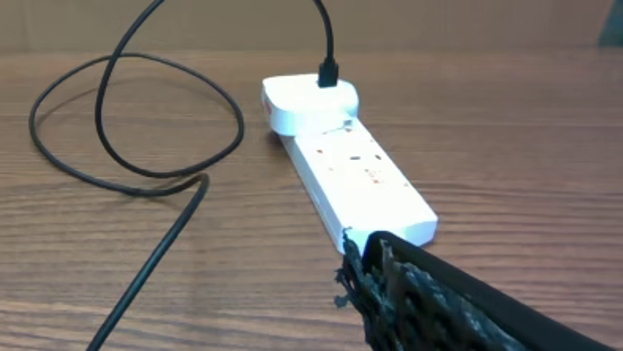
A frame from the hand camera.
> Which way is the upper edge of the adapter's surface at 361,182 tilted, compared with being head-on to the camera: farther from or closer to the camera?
Farther
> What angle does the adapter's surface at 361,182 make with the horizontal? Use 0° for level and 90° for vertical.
2°
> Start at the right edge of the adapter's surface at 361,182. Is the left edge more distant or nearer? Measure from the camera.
Nearer
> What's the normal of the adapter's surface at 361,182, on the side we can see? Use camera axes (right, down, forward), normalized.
x=0.13, y=-0.78, z=-0.61
